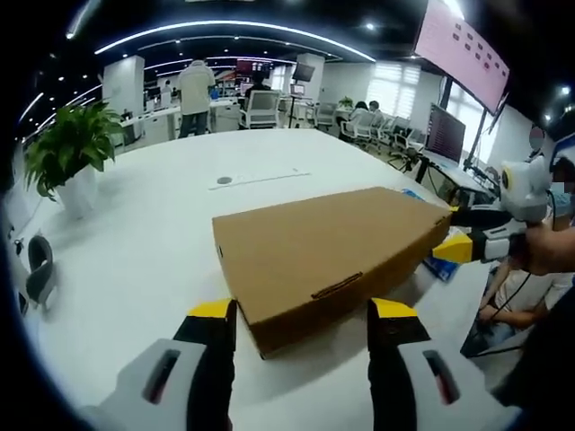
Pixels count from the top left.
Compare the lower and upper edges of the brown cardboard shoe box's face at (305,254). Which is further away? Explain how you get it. Normal (right, down, forward): x=0.00, y=-0.90, z=-0.43
Result: upper
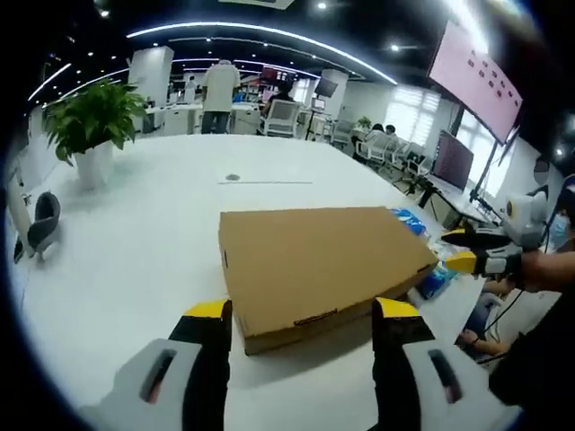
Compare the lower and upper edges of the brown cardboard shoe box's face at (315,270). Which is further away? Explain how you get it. Normal (right, down, forward): x=0.18, y=-0.80, z=-0.58
Result: upper
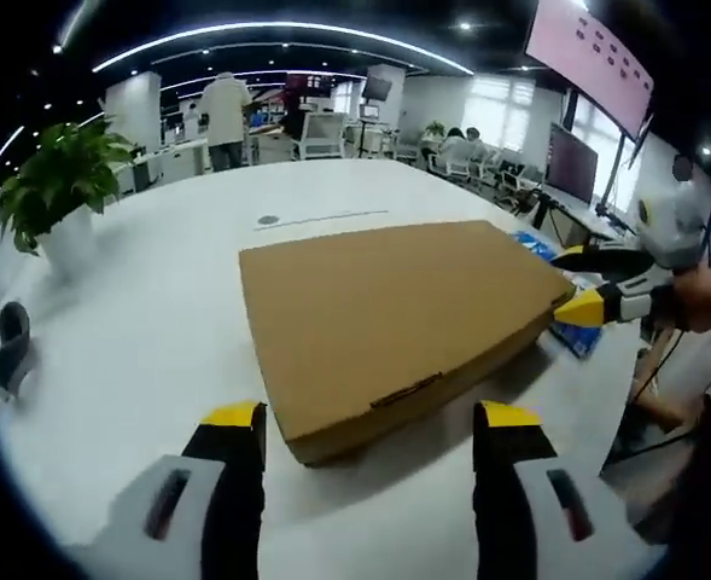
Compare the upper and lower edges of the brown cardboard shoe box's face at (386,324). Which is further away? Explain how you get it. Normal (right, down, forward): x=0.11, y=-0.75, z=-0.65
Result: upper
